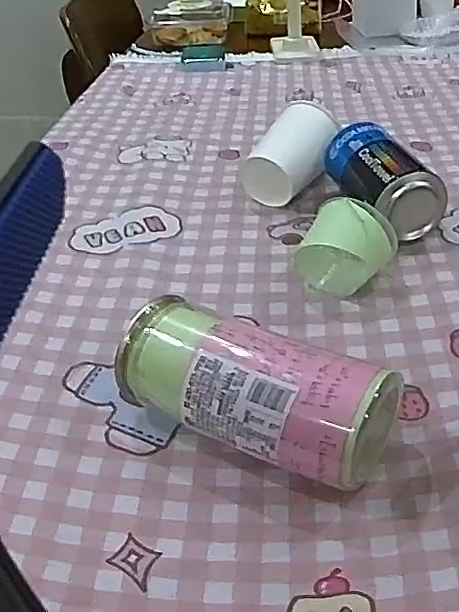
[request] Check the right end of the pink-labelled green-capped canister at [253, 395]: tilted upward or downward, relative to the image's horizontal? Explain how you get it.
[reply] Ends: right [387, 443]; left [124, 333]
Result: Downward.
